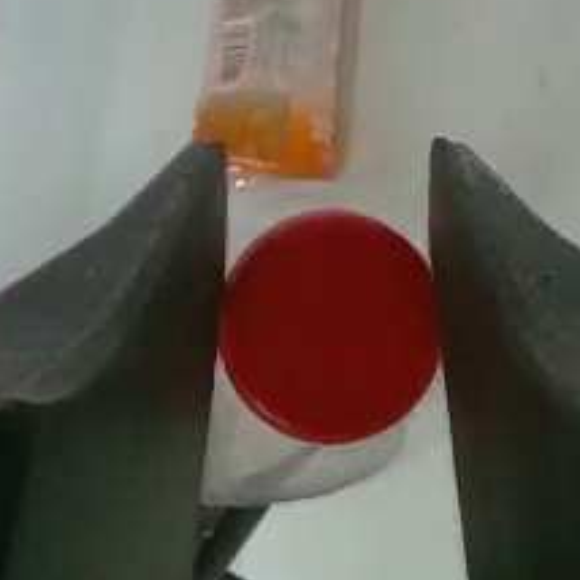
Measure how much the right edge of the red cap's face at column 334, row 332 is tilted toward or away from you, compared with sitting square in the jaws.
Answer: 4 degrees away
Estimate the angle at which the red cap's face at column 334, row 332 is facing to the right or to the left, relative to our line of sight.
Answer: 3 degrees right
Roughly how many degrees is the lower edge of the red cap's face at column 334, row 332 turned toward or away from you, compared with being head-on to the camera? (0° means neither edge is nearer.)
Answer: 3 degrees away
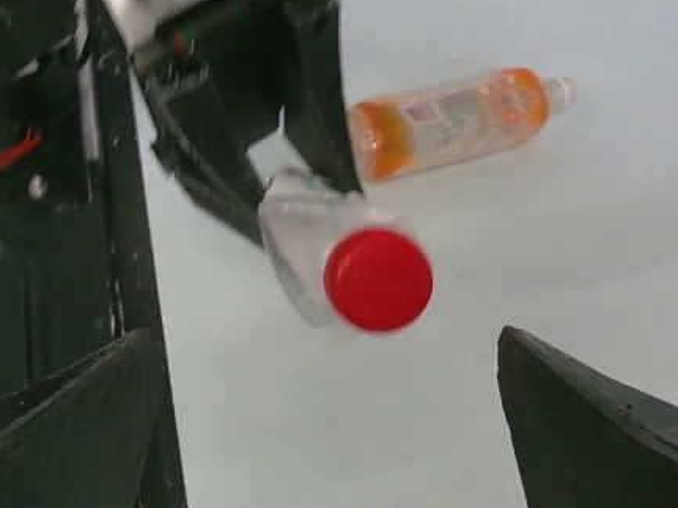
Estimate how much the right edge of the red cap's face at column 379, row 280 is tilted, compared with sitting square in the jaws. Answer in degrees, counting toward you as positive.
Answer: -9
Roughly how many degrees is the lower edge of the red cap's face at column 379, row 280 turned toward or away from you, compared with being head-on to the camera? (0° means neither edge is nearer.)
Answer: 4 degrees away
